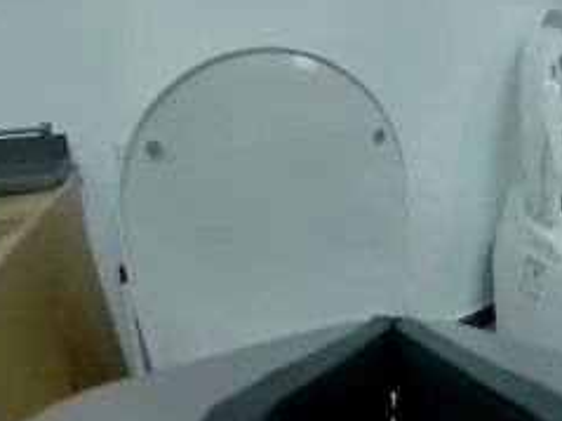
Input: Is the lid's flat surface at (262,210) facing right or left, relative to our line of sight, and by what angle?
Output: 13 degrees right
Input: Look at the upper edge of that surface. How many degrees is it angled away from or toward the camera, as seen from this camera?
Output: 13 degrees toward the camera
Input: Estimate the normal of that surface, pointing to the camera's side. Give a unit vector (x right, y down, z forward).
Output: [0.27, 0.21, -0.94]
